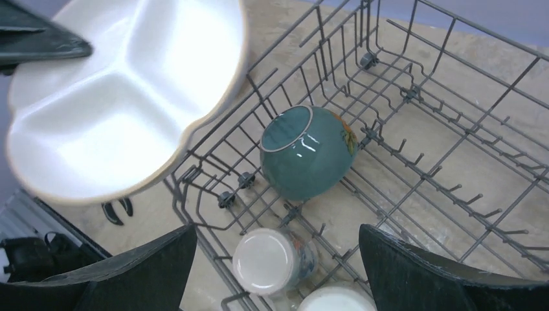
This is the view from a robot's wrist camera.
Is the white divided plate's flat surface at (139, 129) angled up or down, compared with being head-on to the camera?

up

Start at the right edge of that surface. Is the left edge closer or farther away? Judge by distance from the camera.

farther away

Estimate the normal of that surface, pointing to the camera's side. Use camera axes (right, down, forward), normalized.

x=-0.39, y=-0.35, z=-0.85

